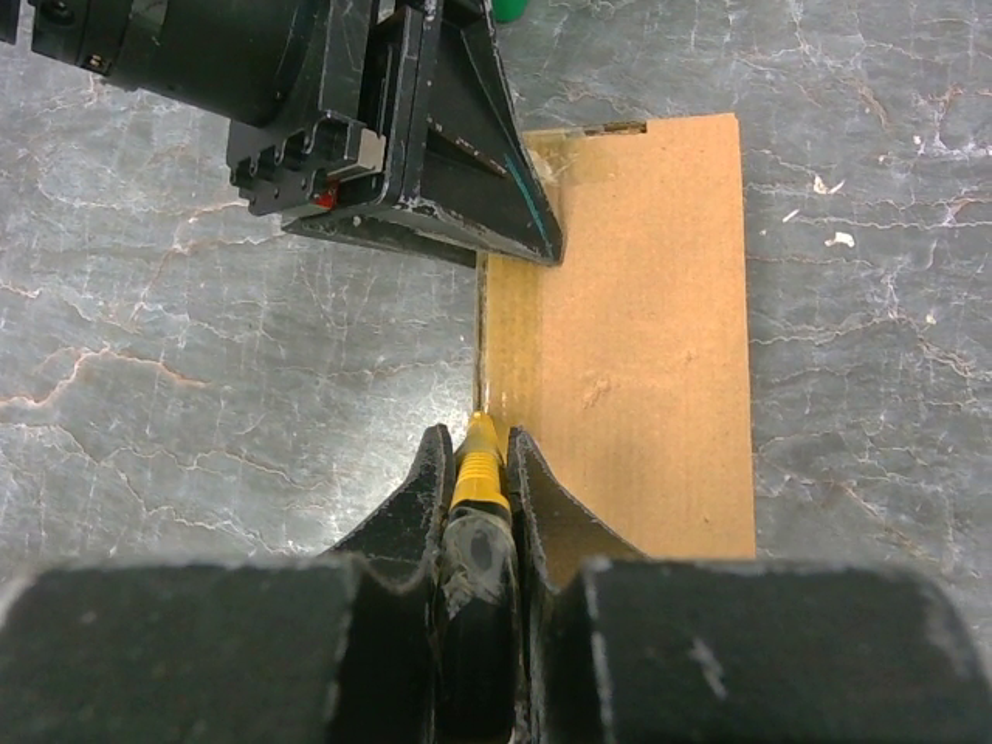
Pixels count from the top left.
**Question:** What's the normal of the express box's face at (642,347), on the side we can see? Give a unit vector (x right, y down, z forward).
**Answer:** [-0.17, -0.11, -0.98]

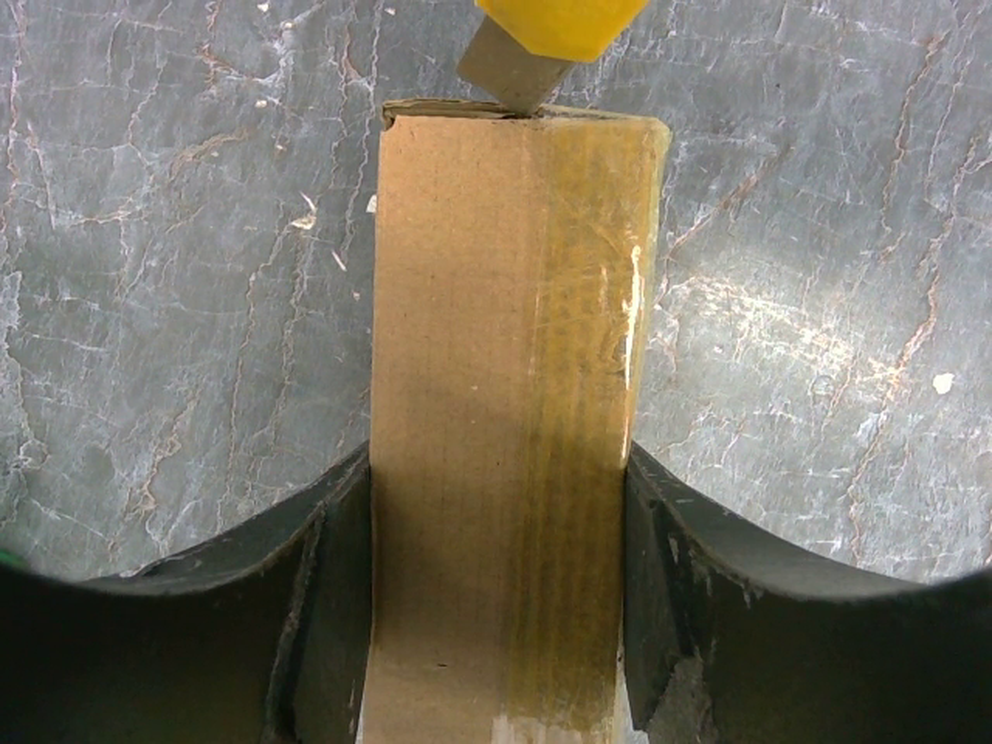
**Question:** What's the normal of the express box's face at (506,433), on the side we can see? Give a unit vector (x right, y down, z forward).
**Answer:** [-0.10, 0.08, -0.99]

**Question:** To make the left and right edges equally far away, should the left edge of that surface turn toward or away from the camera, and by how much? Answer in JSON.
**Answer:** {"turn": "toward", "degrees": 5}

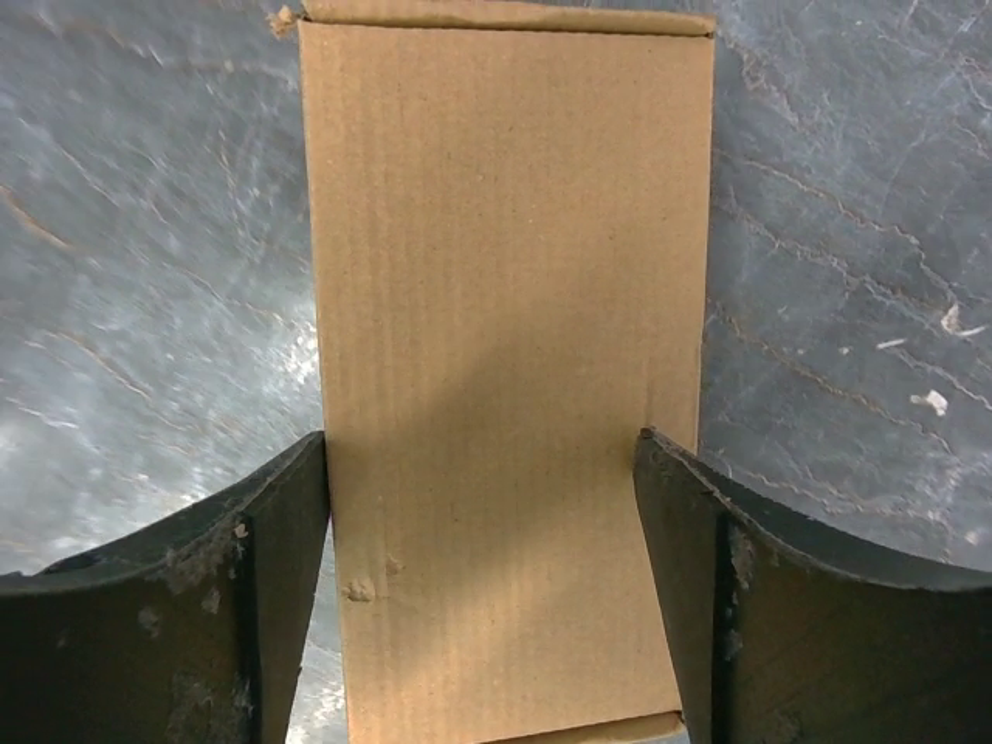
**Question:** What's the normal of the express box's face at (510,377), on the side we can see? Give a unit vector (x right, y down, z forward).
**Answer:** [0.17, 0.18, -0.97]

